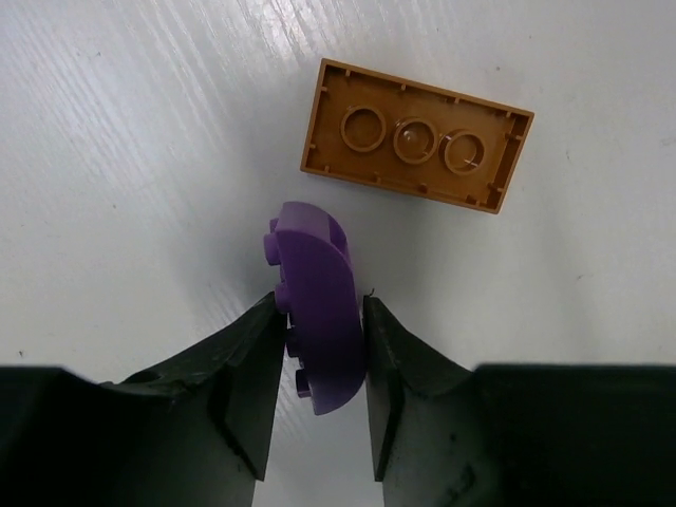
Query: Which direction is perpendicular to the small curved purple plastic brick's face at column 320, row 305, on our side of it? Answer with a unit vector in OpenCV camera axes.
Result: (0.09, 0.34, -0.94)
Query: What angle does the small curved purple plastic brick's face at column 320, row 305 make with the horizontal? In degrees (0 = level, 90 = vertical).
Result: 2 degrees
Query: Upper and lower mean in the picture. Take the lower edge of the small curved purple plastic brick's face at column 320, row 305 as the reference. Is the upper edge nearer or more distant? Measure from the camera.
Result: nearer
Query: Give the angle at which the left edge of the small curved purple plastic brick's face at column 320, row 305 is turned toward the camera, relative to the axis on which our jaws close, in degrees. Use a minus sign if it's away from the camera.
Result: 6
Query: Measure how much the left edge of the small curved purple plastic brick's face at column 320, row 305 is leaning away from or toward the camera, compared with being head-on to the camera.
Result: toward by 4 degrees
